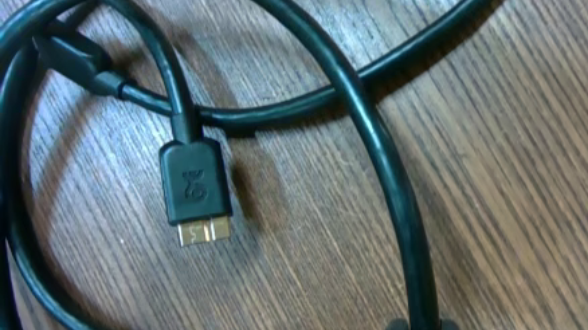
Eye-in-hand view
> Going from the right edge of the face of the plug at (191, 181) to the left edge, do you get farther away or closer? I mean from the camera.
Farther away
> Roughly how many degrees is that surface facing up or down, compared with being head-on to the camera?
Up by 5 degrees
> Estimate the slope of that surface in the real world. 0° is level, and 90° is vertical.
10 degrees
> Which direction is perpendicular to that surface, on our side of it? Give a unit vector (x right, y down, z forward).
[-0.25, -0.12, -0.96]
